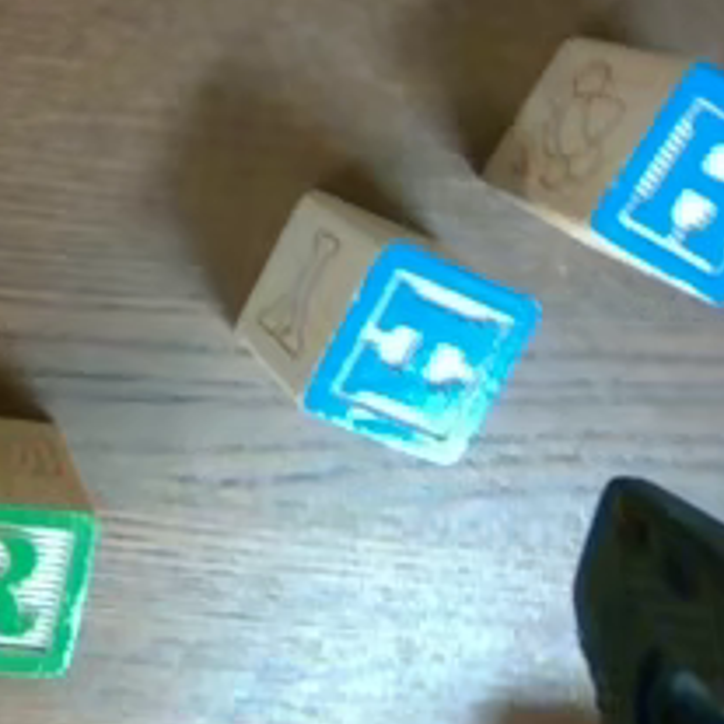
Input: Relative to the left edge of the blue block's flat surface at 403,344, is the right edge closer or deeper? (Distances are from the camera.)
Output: deeper
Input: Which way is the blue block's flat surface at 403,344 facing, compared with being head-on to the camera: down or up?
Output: down
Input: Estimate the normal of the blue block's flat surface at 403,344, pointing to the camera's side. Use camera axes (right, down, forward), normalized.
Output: (0.39, 0.38, -0.84)
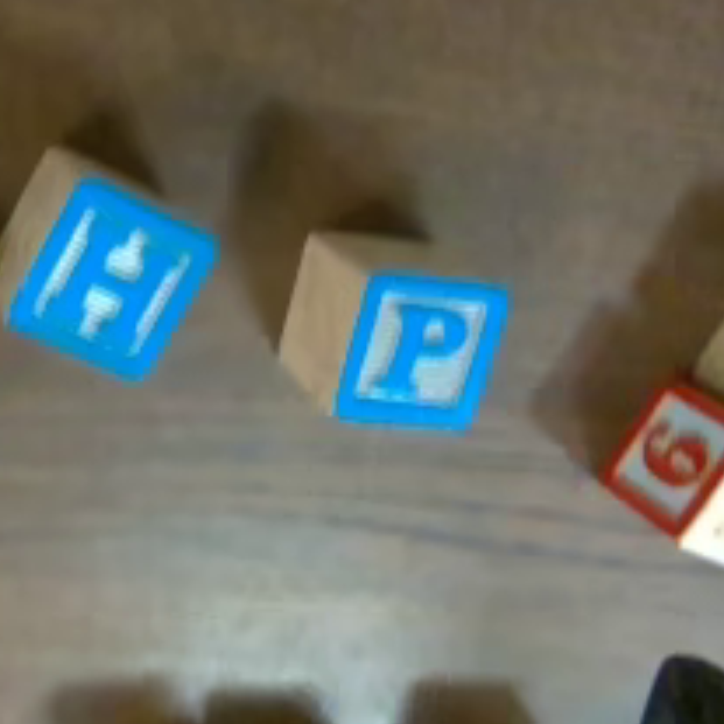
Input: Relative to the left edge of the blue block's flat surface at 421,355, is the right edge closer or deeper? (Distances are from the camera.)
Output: deeper
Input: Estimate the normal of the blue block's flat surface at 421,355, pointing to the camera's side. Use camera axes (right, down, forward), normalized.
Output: (0.40, 0.38, -0.83)
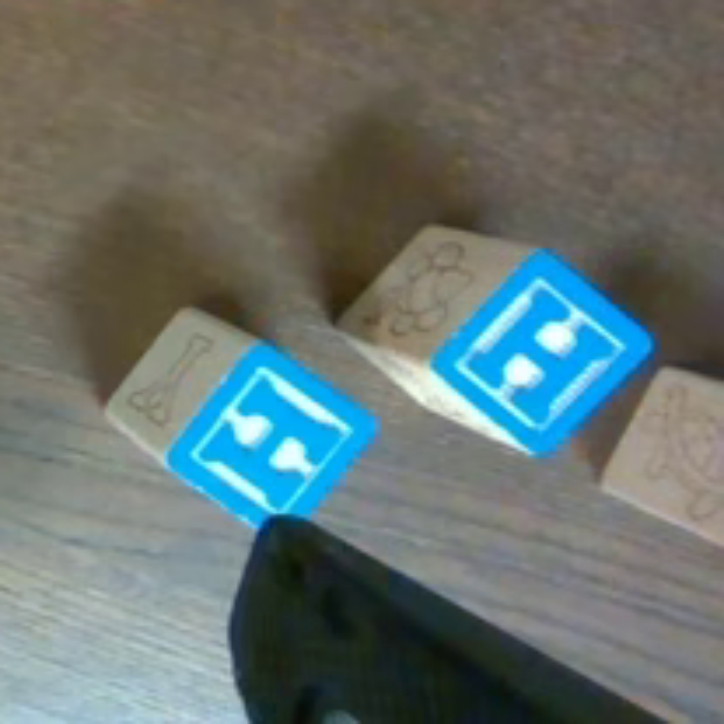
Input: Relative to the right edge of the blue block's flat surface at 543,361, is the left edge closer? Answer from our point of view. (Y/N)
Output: Y
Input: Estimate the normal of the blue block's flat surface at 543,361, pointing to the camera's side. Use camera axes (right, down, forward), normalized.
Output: (0.50, 0.24, -0.83)
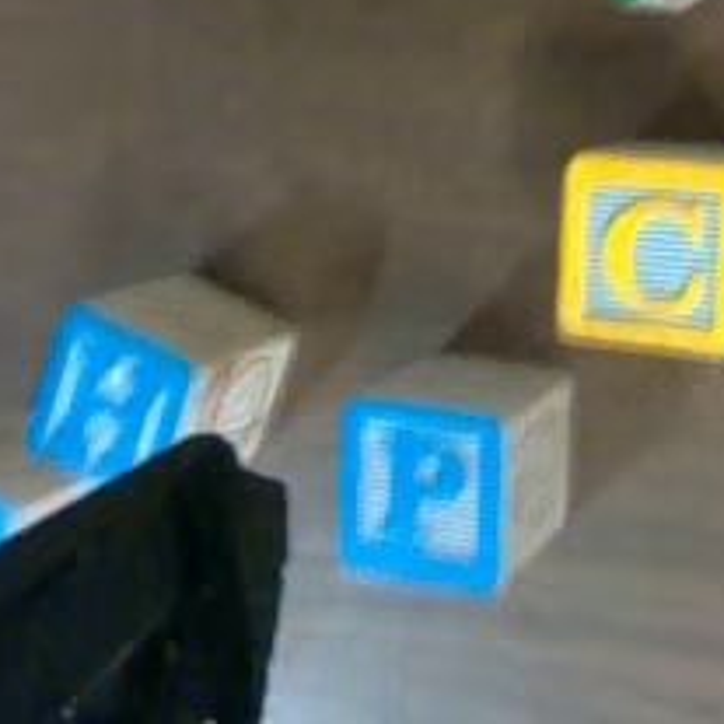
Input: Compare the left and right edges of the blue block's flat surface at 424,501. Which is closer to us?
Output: right
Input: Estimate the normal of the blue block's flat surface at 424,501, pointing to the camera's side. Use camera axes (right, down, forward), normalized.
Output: (-0.52, 0.23, -0.82)
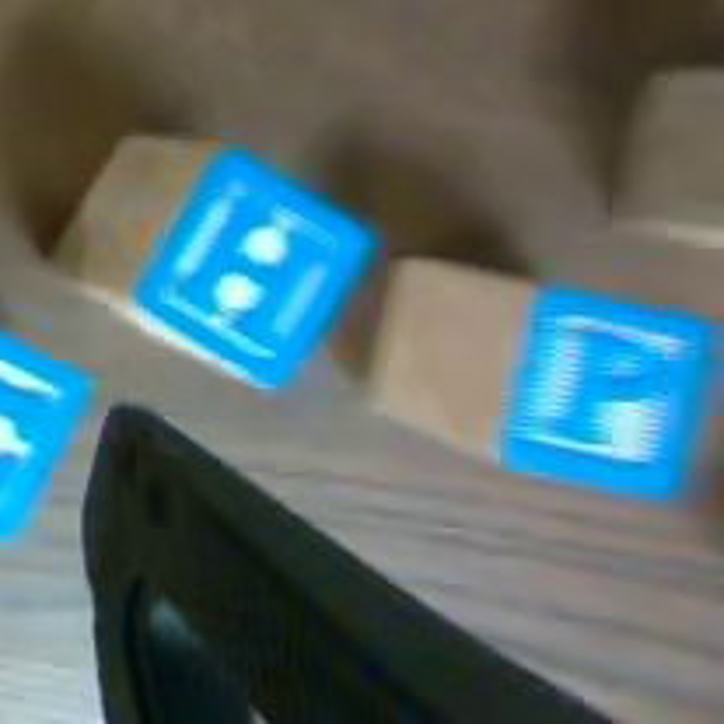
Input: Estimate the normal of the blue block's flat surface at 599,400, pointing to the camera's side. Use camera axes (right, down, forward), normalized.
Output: (0.58, 0.23, -0.78)
